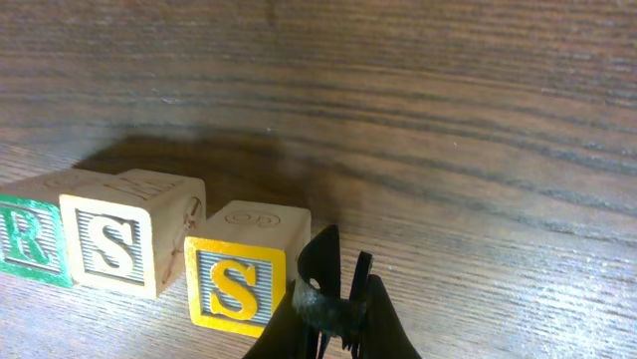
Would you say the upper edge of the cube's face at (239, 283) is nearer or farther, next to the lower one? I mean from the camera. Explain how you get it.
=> Normal (right, down, forward): x=-0.17, y=0.27, z=-0.95
Result: Nearer.
